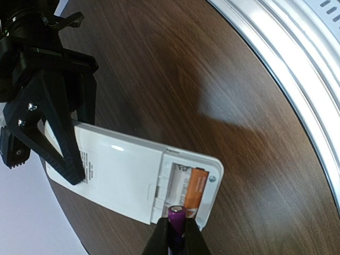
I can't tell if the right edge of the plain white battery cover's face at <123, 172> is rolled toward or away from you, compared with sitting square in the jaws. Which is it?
Toward me
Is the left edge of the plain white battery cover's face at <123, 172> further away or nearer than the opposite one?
Further away
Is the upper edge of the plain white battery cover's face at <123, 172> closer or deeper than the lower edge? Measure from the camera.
Closer
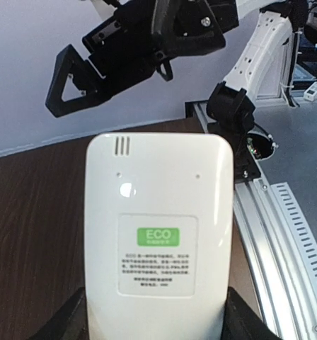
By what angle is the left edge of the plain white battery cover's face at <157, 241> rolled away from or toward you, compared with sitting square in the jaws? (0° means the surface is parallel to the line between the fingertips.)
2 degrees away from me
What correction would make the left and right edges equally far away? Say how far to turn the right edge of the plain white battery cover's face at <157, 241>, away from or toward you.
Turn it 1 degree away from me
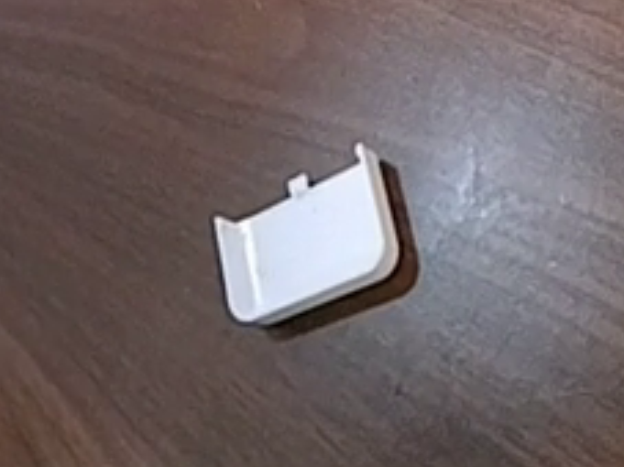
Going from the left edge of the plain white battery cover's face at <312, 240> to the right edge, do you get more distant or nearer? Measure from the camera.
Nearer
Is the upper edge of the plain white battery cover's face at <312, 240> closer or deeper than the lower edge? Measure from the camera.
Deeper
